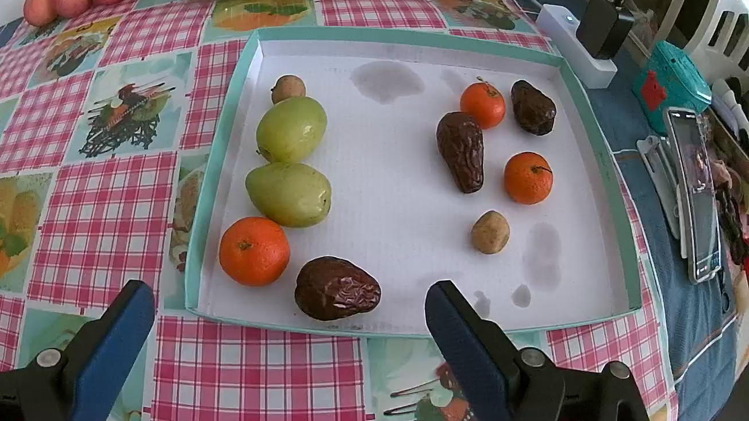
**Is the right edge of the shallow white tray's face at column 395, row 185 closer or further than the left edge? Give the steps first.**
Normal (right, down, forward): x=0.12, y=-0.42, z=-0.90
Result: further

